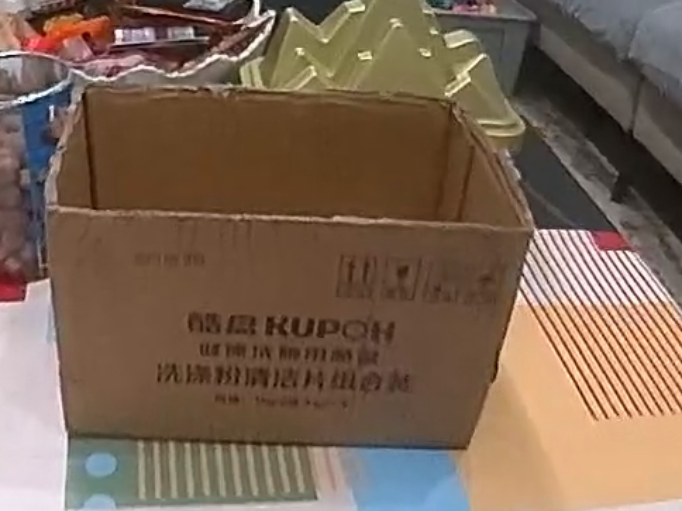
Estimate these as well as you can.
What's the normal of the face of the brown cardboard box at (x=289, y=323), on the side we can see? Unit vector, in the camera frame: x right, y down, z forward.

(0.10, 0.58, -0.81)

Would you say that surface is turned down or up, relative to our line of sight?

down

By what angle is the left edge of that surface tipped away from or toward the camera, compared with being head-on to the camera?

toward by 3°

